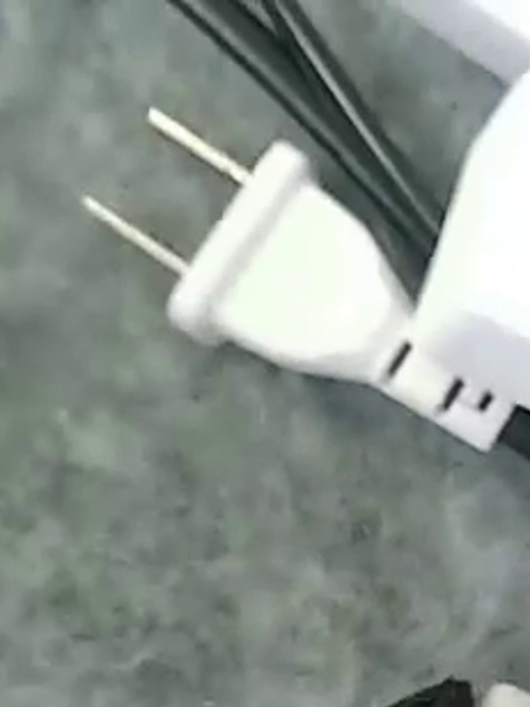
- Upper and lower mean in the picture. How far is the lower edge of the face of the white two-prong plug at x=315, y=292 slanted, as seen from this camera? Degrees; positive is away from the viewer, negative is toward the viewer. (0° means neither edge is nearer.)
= -5
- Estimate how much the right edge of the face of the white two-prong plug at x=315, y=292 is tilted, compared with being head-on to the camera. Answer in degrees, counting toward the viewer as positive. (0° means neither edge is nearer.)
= 5
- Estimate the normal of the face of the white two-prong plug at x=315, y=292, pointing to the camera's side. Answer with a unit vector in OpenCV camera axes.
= (-0.14, -0.04, -0.99)
